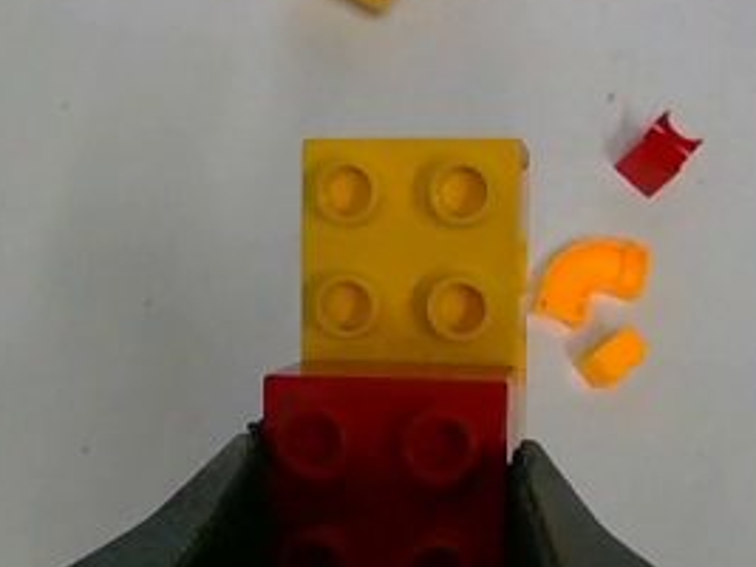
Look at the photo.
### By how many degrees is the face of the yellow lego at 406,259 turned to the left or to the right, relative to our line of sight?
Left by 8 degrees

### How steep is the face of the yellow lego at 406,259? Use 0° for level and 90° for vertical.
27 degrees

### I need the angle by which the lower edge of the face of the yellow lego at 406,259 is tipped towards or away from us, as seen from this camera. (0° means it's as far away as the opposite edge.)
Towards by 3 degrees

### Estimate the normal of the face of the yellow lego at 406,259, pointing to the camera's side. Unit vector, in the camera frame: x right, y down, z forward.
(-0.17, -0.04, -0.98)

